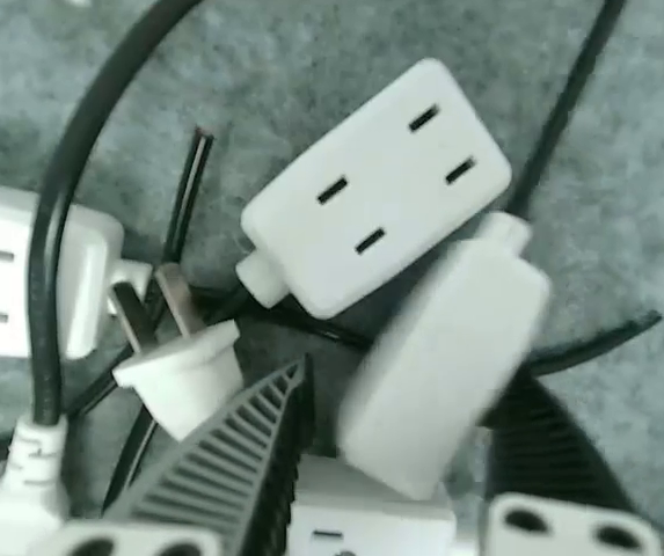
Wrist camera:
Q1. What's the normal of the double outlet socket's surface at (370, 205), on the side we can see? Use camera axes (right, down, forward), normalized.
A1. [0.00, 0.22, -0.98]

